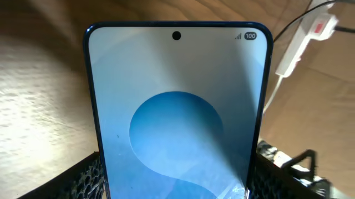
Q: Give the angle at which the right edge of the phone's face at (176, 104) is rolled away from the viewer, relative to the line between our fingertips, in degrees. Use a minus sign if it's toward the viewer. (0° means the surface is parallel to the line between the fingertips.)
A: -1
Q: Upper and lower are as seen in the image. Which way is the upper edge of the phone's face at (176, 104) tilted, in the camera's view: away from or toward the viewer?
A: toward the viewer
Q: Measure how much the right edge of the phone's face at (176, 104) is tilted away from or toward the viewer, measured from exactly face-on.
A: toward the viewer by 2°
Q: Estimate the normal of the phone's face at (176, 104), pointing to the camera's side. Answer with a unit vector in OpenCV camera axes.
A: x=-0.02, y=0.30, z=-0.95
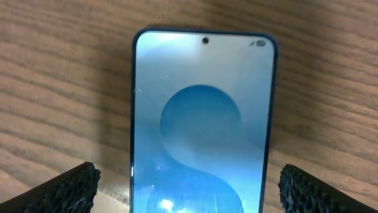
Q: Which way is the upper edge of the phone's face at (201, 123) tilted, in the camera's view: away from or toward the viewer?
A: toward the viewer
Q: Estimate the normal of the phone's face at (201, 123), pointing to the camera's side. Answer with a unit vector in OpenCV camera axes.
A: x=0.01, y=0.10, z=-0.99
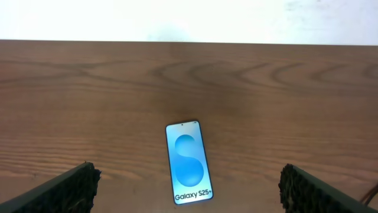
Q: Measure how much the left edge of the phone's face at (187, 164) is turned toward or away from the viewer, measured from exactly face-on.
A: away from the viewer by 2°
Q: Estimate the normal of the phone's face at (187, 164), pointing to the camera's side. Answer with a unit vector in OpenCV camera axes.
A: x=-0.02, y=-0.39, z=-0.92
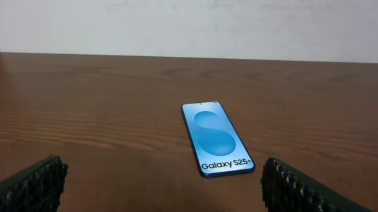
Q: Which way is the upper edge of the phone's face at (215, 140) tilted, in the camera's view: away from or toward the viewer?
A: away from the viewer
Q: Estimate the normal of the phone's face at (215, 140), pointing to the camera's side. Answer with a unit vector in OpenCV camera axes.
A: x=0.05, y=-0.80, z=-0.60
